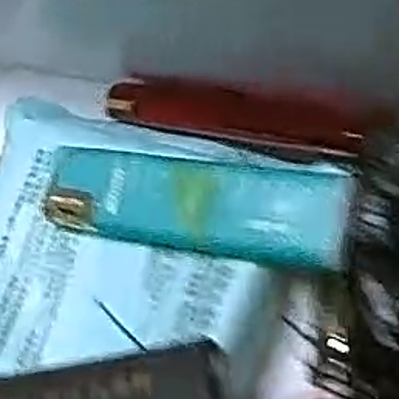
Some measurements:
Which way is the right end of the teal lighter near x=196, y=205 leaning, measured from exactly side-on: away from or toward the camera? toward
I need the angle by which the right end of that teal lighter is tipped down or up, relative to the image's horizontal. 8 deg down
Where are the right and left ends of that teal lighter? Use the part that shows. x=348, y=224 and x=46, y=184
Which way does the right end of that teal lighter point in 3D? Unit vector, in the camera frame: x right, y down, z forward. x=0.88, y=0.11, z=-0.47
